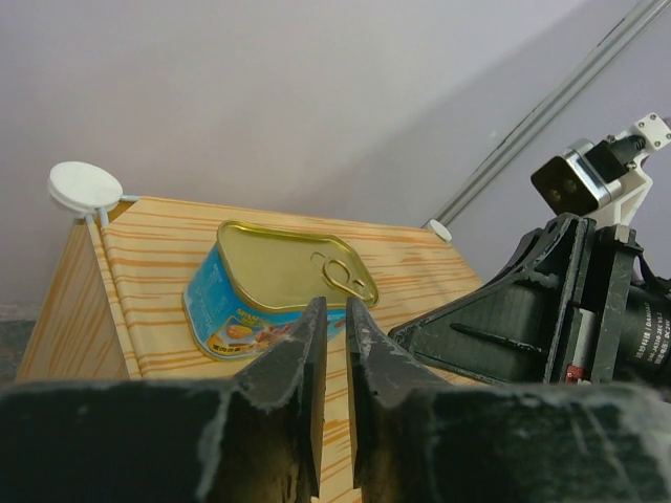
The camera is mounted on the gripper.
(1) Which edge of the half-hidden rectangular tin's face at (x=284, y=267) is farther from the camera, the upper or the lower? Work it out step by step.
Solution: Normal (right, down, forward): (0.58, -0.65, -0.48)
Result: Upper
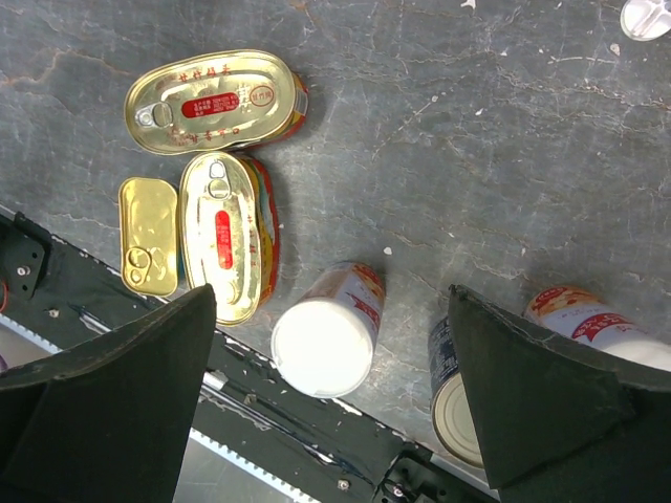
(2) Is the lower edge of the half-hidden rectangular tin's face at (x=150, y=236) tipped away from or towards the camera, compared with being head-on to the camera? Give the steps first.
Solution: Normal (right, down, forward): (-0.21, 0.19, -0.96)
Result: Away
